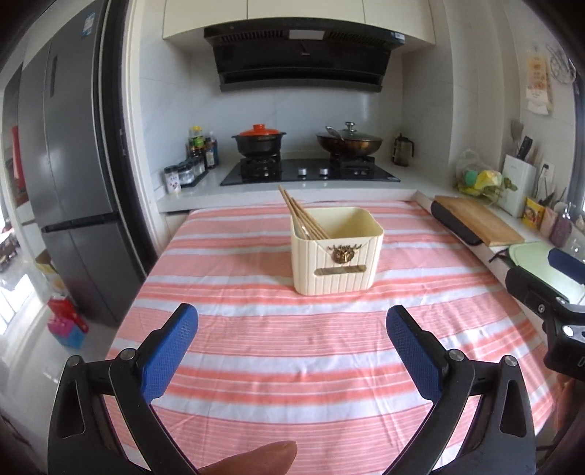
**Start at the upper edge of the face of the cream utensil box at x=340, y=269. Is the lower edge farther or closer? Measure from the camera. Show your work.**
Normal (right, down, forward): (0.07, 0.52, -0.85)
Result: farther

